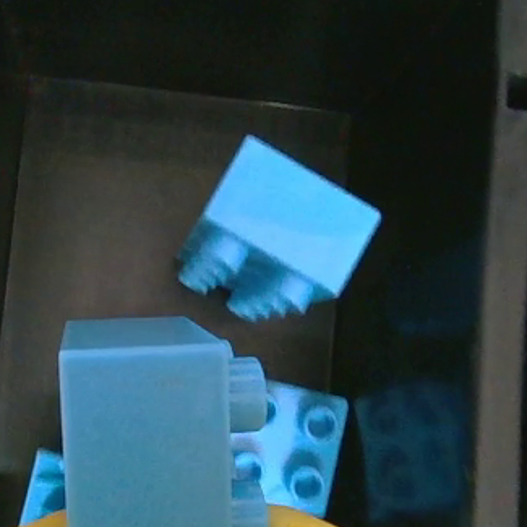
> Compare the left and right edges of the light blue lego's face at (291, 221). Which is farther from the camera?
right
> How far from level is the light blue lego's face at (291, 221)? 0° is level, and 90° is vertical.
1°
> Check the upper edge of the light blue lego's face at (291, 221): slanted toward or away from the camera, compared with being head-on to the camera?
away
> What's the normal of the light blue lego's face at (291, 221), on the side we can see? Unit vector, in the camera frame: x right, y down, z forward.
x=0.21, y=-0.11, z=-0.97
